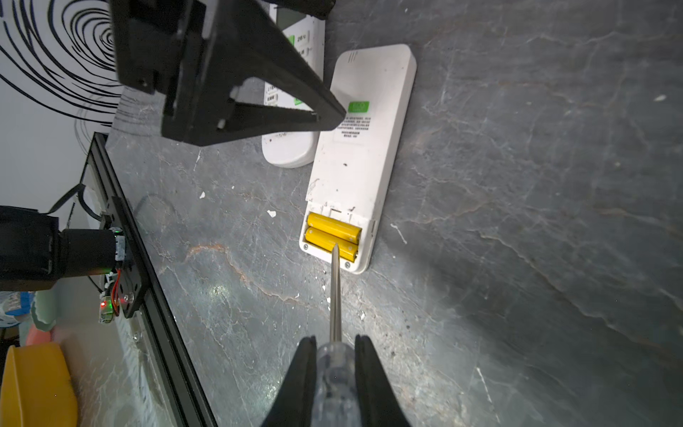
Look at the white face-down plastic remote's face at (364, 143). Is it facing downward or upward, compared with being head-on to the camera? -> Up.
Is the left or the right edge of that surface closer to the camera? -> Right.
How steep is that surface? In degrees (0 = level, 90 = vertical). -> 1°.
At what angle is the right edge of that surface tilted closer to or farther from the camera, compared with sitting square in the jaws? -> 32° closer.
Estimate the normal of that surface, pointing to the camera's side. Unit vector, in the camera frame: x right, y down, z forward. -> (-0.50, -0.07, -0.86)
